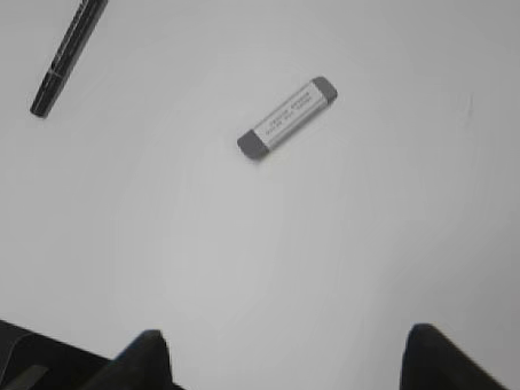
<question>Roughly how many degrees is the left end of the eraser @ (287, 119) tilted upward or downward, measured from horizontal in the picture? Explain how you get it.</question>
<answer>Ends: left (243, 153); right (331, 84)
Result: down by 38°</answer>
